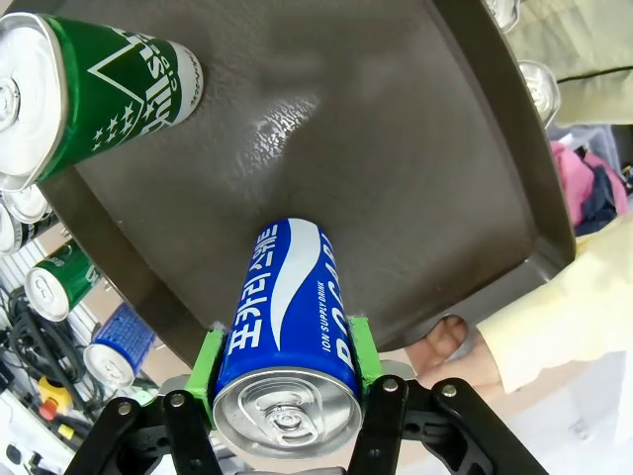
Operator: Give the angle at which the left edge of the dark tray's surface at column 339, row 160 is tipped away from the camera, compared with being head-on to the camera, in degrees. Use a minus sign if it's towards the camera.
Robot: -6
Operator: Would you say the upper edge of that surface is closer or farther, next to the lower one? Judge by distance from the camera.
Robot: closer
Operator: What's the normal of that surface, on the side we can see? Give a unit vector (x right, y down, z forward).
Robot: x=0.05, y=0.41, z=-0.91
